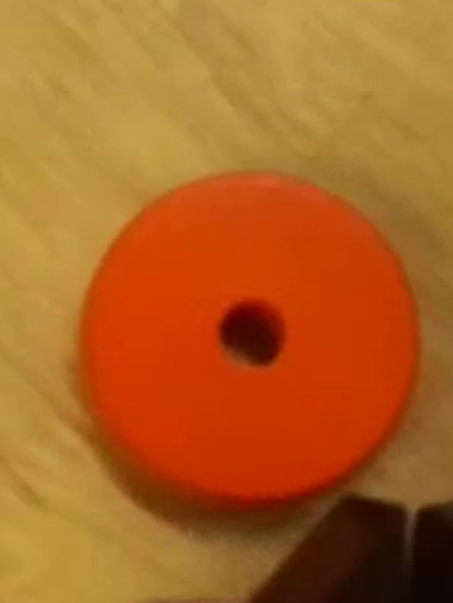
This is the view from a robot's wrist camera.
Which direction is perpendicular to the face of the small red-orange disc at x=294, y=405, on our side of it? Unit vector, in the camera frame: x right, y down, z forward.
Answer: x=0.11, y=-0.13, z=-0.99
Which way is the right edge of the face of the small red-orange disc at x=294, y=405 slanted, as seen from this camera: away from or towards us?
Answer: Away.
